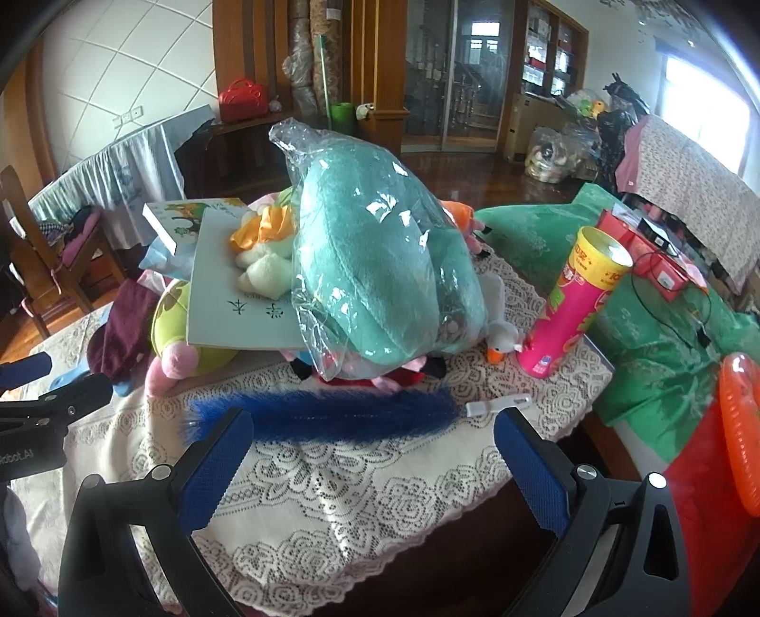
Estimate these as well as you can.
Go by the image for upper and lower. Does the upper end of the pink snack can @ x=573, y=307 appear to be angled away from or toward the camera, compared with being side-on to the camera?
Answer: Toward.
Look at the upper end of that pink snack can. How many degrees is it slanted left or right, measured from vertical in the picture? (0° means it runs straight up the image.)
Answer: 32° right.
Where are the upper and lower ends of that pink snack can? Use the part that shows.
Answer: x=612, y=237 and x=527, y=372
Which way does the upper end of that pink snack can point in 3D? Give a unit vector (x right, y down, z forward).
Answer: [0.04, -0.69, -0.72]
